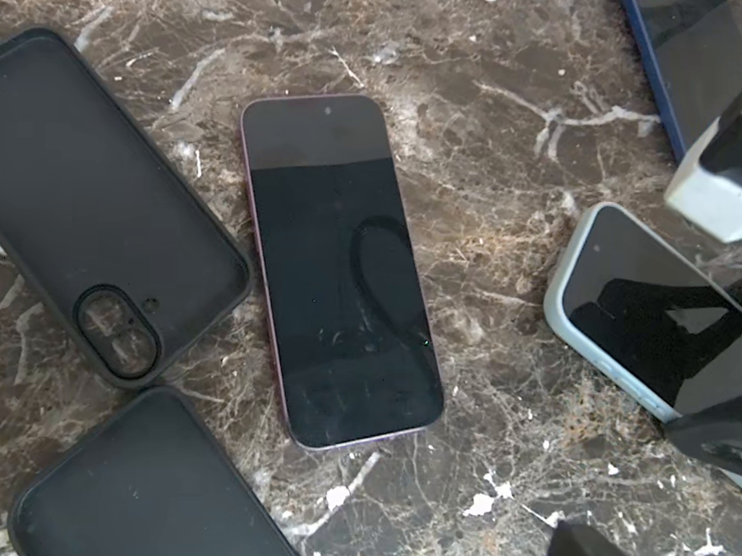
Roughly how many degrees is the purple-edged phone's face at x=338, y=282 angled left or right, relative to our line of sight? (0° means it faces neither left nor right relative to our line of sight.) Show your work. Normal (right, down, forward): [0.32, -0.23, -0.92]
Result: 16° right
